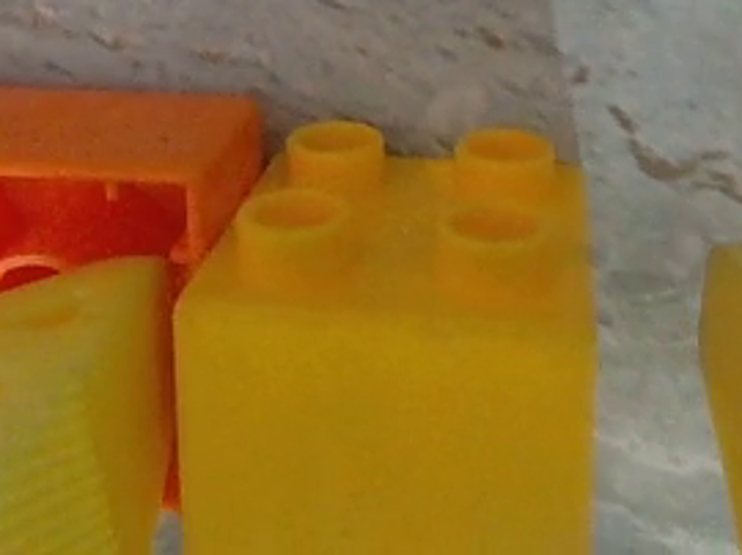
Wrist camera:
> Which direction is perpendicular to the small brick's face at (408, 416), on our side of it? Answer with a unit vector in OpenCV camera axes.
x=-0.14, y=0.51, z=-0.85
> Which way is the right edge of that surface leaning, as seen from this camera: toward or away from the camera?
Toward the camera
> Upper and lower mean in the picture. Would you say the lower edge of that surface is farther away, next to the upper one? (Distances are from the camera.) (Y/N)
Y
